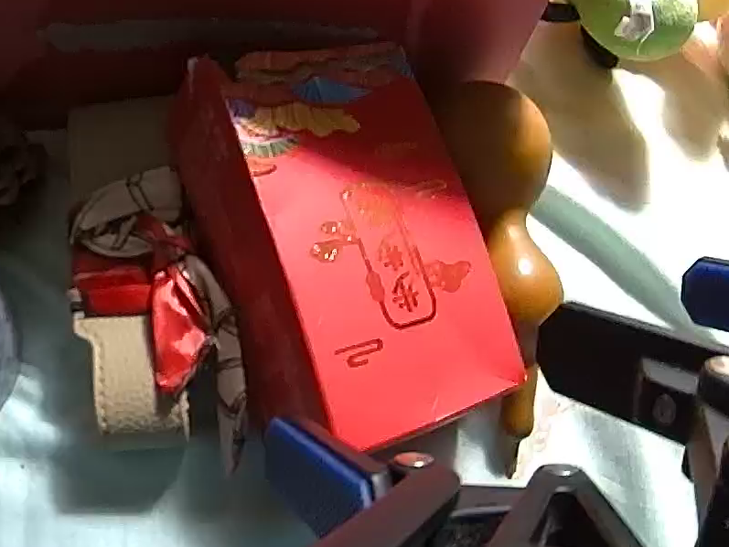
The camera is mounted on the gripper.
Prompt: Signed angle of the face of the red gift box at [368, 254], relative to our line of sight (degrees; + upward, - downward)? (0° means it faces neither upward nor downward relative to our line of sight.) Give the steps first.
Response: Normal (right, down, forward): x=0.41, y=-0.29, z=-0.87
Result: 20

